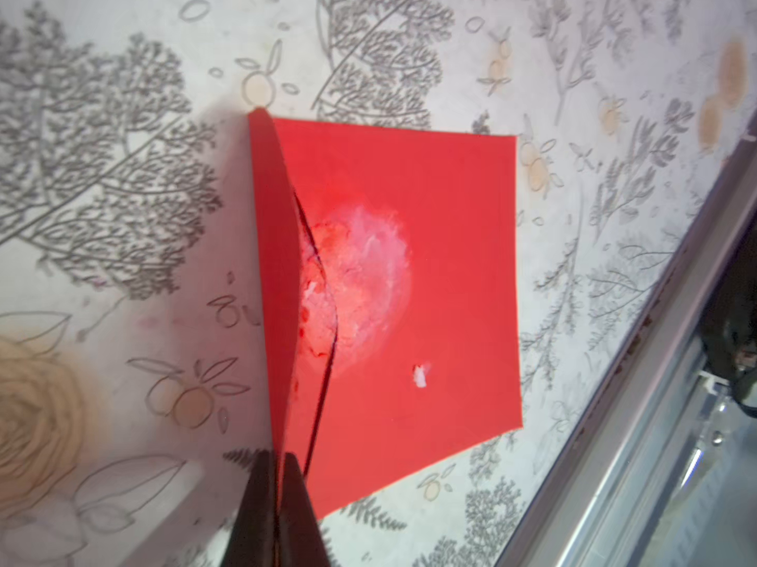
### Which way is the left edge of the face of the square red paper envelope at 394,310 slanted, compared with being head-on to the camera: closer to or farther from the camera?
Closer to the camera.

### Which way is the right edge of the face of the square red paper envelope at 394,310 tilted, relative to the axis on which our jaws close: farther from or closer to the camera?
Farther from the camera.

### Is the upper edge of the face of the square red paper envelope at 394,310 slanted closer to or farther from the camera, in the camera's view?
Closer to the camera.

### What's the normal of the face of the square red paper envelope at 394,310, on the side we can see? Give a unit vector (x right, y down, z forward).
(0.64, 0.12, -0.76)

